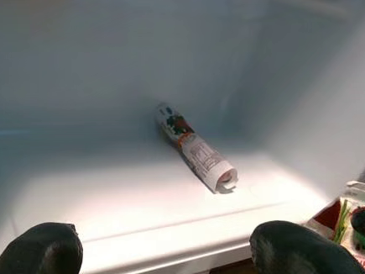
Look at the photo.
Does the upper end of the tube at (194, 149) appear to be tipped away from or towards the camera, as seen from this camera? Away
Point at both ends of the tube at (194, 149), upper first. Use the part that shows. (157, 107) and (232, 191)
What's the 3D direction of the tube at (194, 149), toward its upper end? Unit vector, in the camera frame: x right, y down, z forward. (-0.51, -0.56, 0.65)
